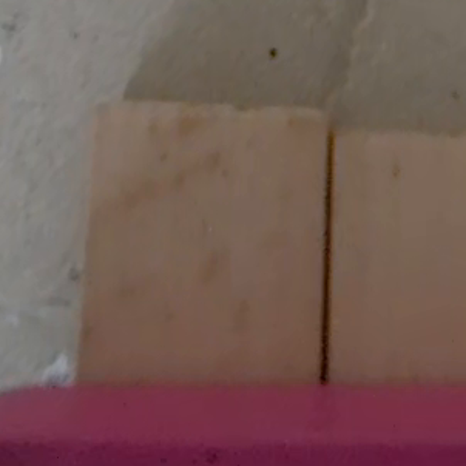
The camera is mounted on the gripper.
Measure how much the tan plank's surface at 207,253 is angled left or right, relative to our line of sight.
5 degrees left.
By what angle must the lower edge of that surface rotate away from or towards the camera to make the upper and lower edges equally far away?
Turn it 9 degrees towards the camera.
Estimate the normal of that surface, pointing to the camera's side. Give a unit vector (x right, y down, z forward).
(-0.06, 0.13, -0.99)
